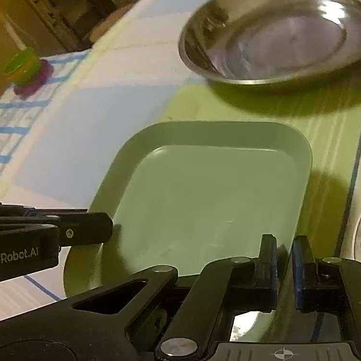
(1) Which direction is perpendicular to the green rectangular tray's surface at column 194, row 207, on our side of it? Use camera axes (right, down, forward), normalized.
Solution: x=-0.45, y=-0.48, z=-0.75
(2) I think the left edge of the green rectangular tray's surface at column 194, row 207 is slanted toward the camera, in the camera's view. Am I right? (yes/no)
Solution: No
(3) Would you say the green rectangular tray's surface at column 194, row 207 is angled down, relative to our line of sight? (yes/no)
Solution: No
